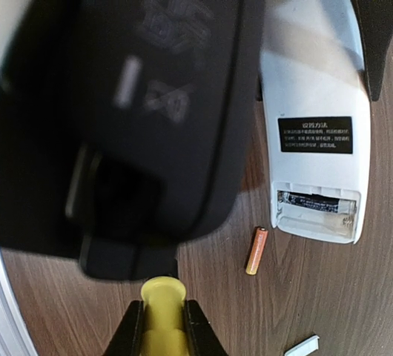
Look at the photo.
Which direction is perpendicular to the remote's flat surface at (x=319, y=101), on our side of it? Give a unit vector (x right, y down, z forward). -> [-0.61, 0.36, -0.71]
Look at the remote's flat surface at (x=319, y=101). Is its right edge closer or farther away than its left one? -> Closer
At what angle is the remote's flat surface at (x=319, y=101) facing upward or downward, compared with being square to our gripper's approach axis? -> 5 degrees downward
